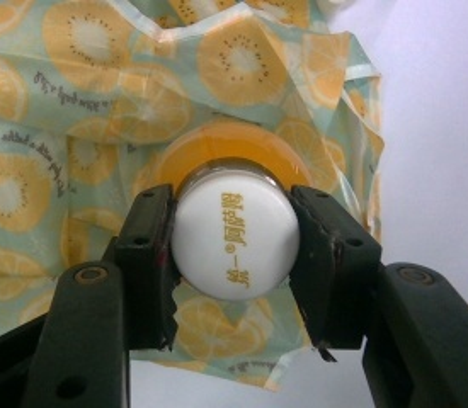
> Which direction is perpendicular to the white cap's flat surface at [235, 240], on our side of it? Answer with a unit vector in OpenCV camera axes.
[0.04, 0.16, -0.99]
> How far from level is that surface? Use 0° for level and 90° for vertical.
3°.
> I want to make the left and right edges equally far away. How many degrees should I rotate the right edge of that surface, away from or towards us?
Turn it towards us by 3°.
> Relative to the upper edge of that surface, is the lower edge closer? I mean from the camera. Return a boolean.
False
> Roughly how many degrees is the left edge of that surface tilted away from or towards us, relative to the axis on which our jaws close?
Away by 3°.
